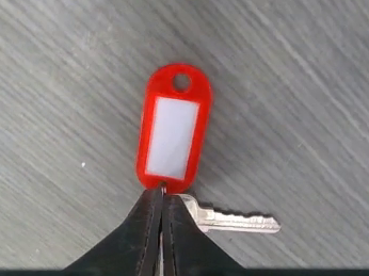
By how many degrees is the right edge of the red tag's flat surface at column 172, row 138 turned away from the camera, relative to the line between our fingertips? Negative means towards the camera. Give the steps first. Normal (right, down, forward): x=0.02, y=0.44, z=-0.90
Line between the fingertips: x=1.00, y=0.01, z=0.04
Result: -1
